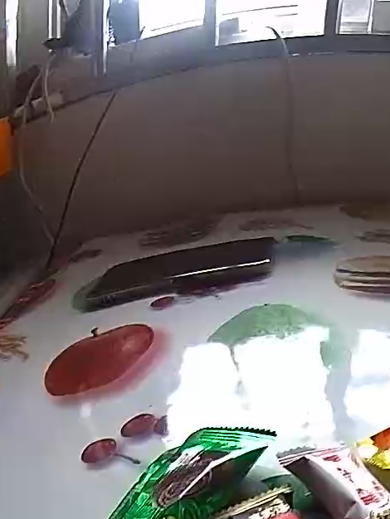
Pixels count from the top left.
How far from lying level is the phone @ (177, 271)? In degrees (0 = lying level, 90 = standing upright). 0 degrees
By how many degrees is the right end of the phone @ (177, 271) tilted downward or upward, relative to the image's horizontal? 11 degrees upward
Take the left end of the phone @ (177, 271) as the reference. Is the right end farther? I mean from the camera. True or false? false
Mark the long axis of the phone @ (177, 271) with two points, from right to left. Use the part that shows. (274, 256) and (81, 294)
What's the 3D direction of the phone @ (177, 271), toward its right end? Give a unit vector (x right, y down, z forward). x=0.97, y=-0.12, z=-0.21
